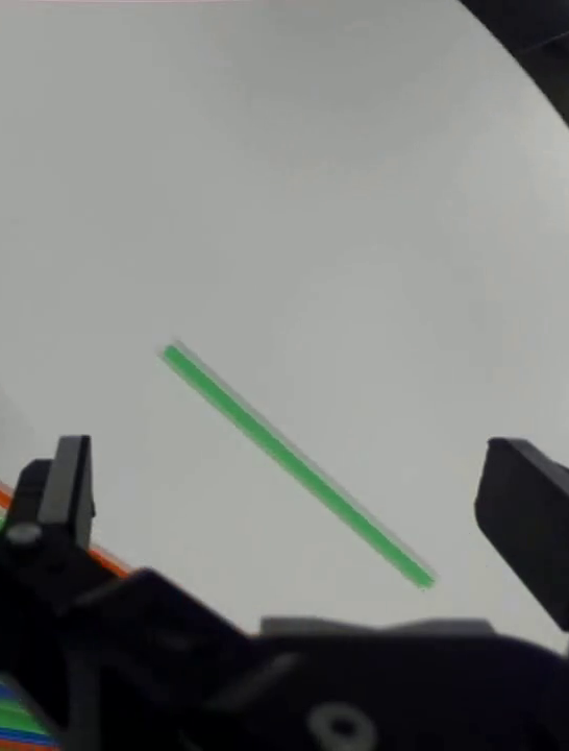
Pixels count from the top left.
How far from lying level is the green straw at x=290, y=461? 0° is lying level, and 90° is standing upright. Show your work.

Ends: left x=165, y=348; right x=430, y=586
Axis, right to left (right, down, forward): [-0.69, -0.65, -0.32]
Up: [0.25, 0.20, -0.95]
Result: 0 degrees

